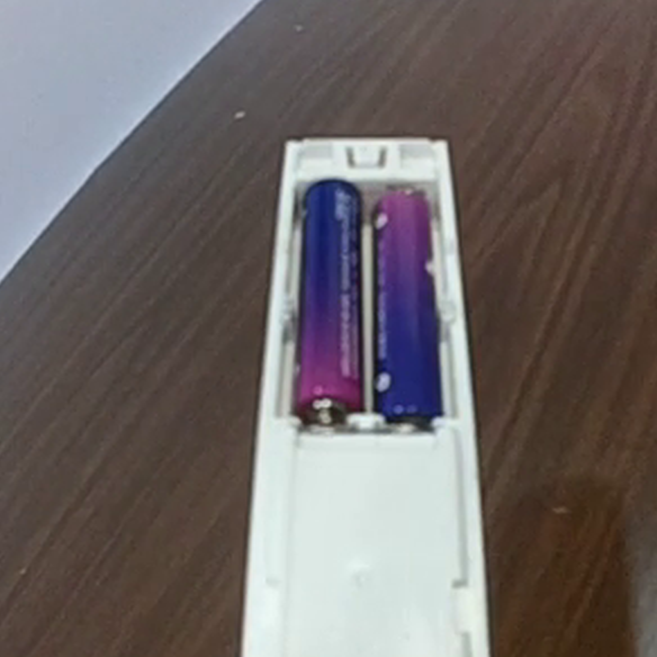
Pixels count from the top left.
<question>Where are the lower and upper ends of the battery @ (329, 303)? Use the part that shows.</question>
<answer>(328, 424) and (332, 181)</answer>
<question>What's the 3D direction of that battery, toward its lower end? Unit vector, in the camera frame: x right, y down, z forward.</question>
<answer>(-0.01, 0.80, -0.60)</answer>
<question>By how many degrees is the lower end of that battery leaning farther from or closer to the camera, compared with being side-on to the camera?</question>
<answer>40 degrees closer to the camera</answer>
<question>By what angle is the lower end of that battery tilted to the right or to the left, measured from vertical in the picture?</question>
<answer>1 degree to the left</answer>
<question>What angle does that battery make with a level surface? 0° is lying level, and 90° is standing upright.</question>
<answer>8 degrees</answer>
